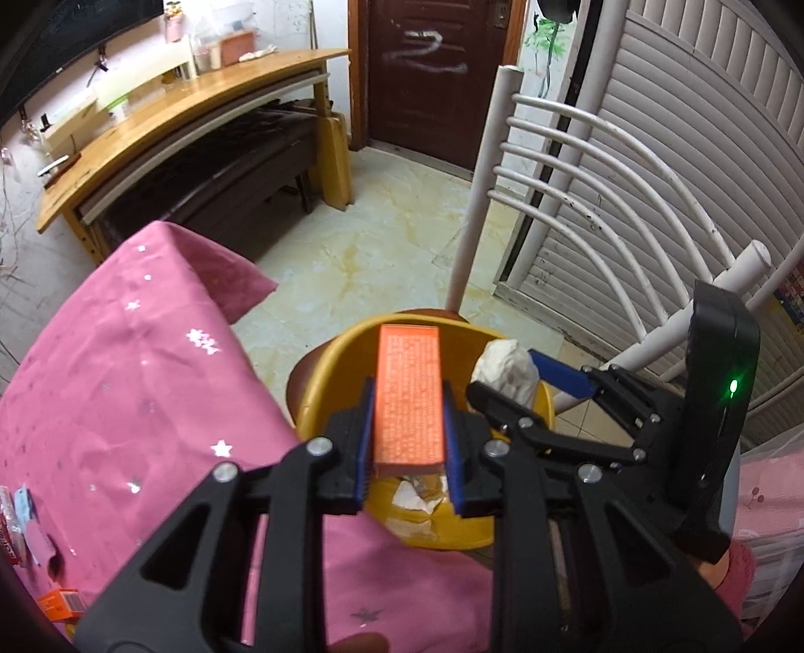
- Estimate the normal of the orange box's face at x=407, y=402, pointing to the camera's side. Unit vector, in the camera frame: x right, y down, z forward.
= [0.01, -0.57, -0.82]
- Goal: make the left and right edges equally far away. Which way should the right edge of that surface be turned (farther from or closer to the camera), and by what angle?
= turn it 2 degrees closer to the camera
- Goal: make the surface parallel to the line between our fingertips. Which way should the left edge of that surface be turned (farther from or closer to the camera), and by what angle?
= turn it 1 degree farther from the camera
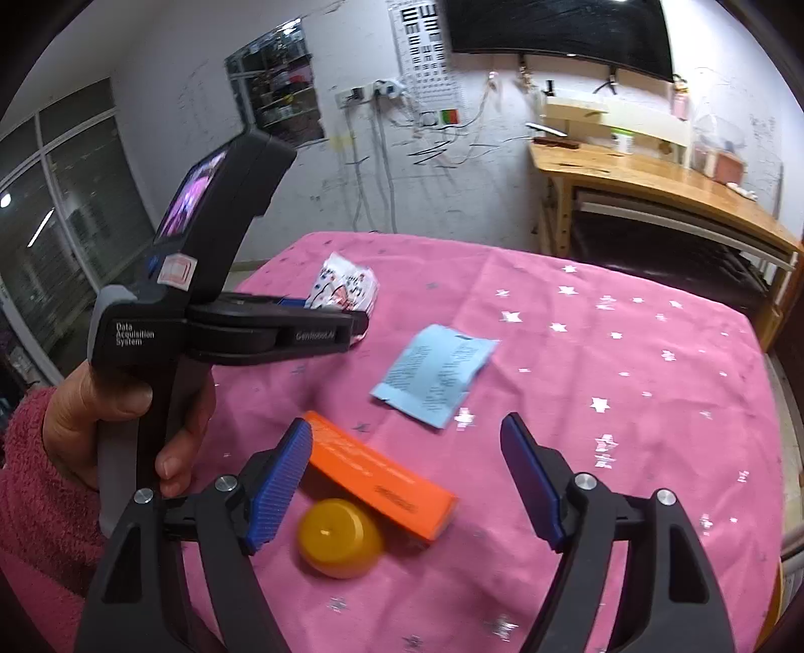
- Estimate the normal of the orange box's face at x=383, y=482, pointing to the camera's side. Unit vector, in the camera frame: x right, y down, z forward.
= [-0.15, -0.74, -0.66]
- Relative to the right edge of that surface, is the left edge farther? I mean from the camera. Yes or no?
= yes
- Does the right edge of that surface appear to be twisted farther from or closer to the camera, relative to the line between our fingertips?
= closer
